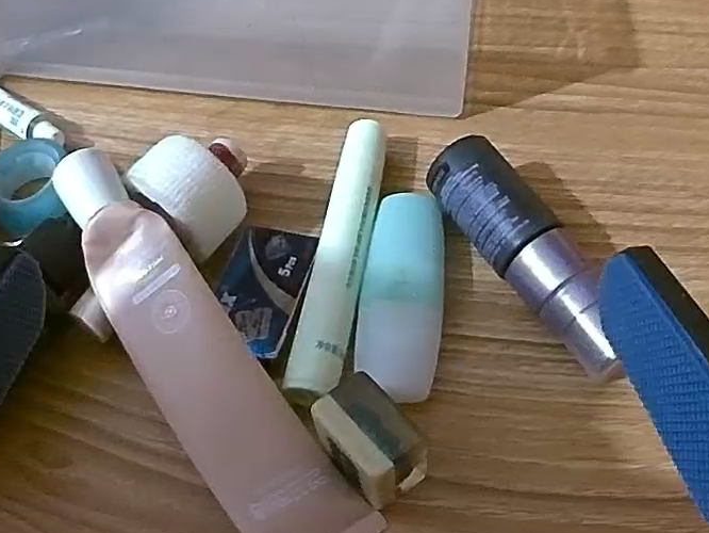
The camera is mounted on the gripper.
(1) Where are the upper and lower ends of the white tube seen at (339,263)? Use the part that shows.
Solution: (370,119) and (305,405)
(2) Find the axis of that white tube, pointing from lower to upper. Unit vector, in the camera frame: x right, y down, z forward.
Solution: x=0.16, y=-0.82, z=0.55
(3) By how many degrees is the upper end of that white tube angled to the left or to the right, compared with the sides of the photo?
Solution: right by 13 degrees
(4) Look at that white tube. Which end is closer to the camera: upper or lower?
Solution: lower
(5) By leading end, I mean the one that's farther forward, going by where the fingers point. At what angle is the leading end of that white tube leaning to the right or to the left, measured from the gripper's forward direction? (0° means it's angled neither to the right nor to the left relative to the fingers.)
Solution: right by 13 degrees
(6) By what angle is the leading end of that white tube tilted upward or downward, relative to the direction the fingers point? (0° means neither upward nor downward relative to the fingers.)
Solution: up by 24 degrees
